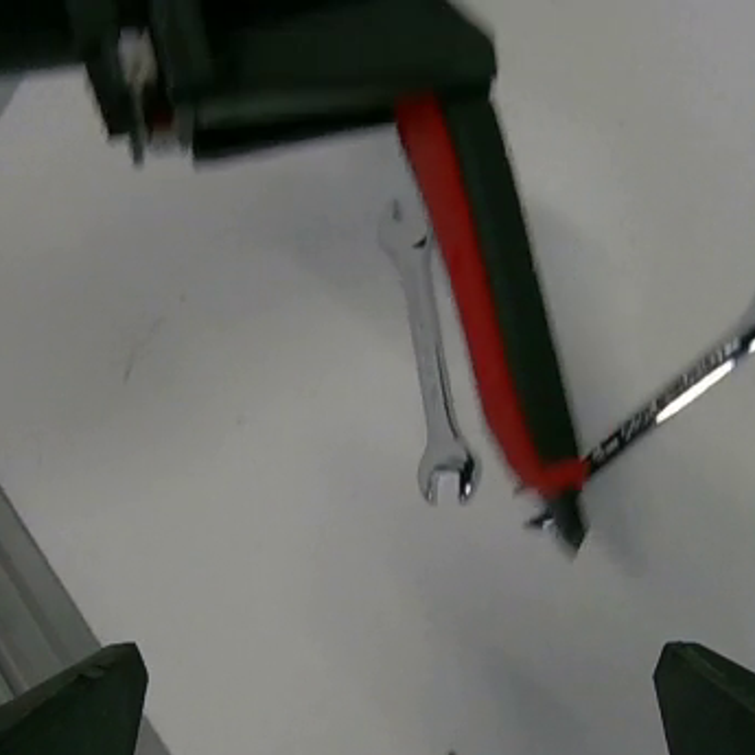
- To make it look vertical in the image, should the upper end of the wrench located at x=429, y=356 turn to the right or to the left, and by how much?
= turn it 10° to the right
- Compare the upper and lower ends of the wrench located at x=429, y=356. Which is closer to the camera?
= the lower end
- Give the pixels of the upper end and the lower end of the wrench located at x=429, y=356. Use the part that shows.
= x=403, y=200 and x=454, y=504
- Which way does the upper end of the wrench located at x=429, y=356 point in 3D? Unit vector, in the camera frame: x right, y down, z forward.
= (-0.13, -0.88, 0.45)
